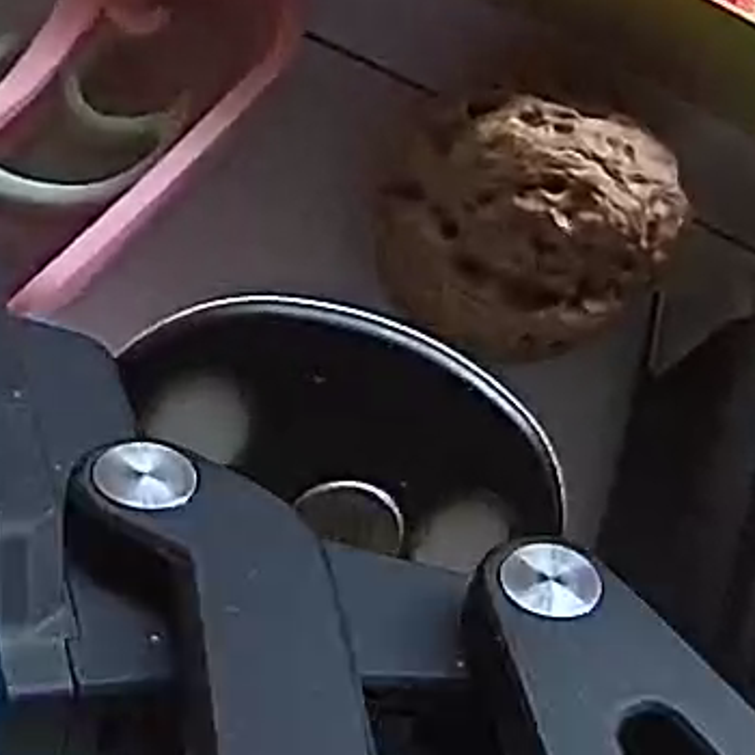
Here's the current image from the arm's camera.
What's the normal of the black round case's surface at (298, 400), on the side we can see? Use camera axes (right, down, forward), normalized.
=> x=0.12, y=0.09, z=-0.99
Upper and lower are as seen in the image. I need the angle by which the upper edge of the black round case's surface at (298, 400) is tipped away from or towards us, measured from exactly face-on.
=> 6° towards
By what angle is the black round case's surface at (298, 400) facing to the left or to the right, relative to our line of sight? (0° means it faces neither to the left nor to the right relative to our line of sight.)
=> 3° right
